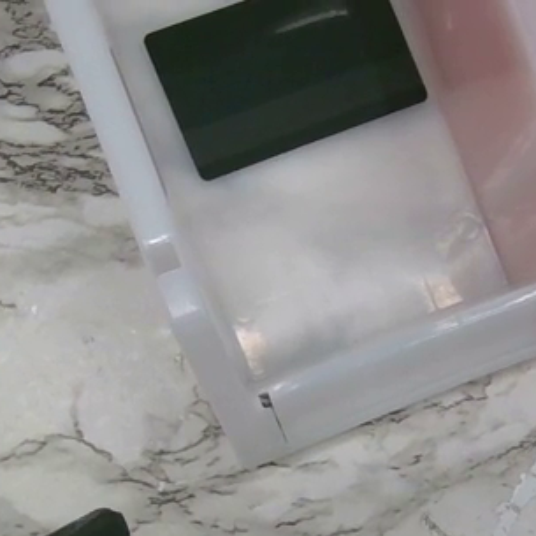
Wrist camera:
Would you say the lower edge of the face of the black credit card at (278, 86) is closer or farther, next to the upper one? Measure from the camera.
Closer
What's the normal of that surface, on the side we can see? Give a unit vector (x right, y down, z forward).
x=-0.04, y=-0.19, z=-0.98
